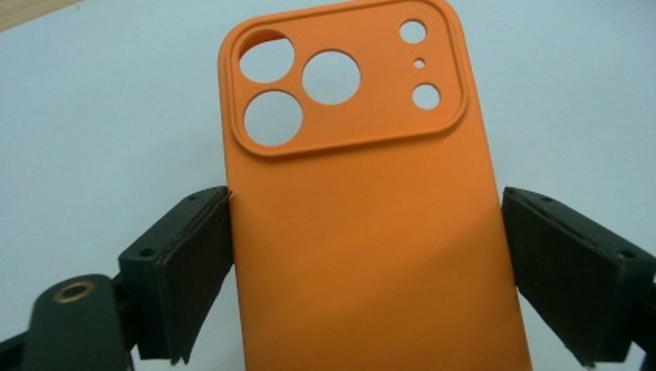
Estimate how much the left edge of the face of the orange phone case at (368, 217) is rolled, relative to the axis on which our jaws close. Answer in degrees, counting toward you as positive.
-3
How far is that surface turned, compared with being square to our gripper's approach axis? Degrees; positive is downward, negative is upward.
-23
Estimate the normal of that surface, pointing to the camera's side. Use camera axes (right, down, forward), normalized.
(-0.06, -0.09, -0.99)
